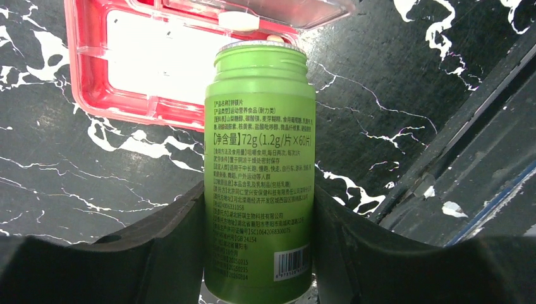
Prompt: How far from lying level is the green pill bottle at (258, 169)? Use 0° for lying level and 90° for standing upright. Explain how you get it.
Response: Ends: upper (259, 40); lower (258, 303)
Axis, lower to upper (right, down, forward): [0.00, -1.00, -0.02]
Up: [0.10, 0.47, -0.88]
Result: 27°

